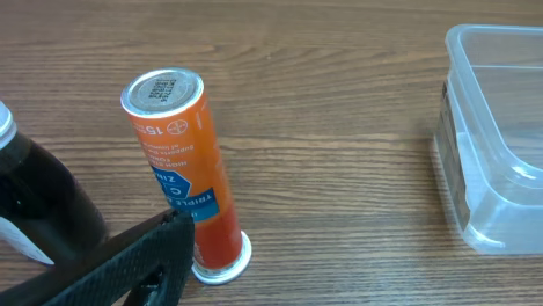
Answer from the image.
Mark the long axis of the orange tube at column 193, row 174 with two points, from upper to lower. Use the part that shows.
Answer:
column 151, row 70 and column 237, row 277
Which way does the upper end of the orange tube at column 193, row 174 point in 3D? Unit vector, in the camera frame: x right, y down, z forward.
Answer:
(-0.12, -0.64, -0.76)
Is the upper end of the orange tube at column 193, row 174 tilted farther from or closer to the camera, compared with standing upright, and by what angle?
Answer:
2 degrees farther.
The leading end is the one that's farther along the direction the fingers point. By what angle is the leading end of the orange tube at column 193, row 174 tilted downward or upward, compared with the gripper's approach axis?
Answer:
74 degrees down.
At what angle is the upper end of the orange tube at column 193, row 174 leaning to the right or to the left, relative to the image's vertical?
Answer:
22 degrees left.
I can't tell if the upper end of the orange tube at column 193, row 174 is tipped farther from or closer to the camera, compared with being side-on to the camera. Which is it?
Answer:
Closer.
